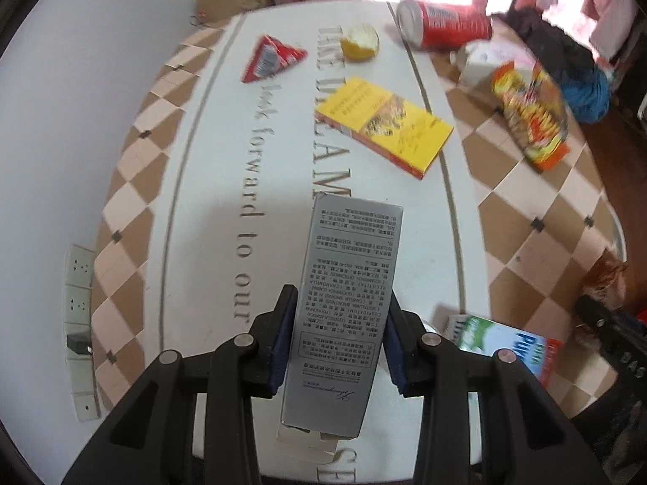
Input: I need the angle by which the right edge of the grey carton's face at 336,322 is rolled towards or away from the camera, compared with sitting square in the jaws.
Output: Towards by 7°
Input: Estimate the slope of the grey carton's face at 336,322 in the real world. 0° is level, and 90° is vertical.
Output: 13°
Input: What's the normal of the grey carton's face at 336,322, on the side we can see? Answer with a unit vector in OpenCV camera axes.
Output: [-0.16, -0.03, -0.99]
